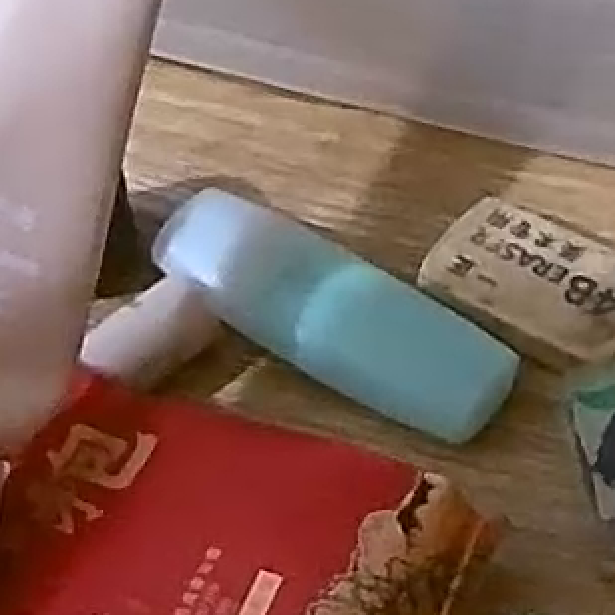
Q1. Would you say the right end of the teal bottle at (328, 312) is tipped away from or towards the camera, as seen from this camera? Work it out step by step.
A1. Ends: right (500, 410); left (159, 207)
Axis, left to right (right, down, forward): [0.79, 0.48, -0.39]
Result: Towards

